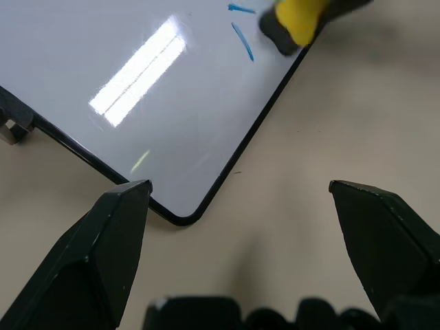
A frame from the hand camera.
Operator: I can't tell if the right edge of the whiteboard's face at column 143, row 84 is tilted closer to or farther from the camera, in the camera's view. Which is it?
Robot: farther from the camera
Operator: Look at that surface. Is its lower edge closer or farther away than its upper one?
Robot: closer
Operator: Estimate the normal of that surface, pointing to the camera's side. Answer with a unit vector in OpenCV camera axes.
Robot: [0.42, -0.13, -0.90]
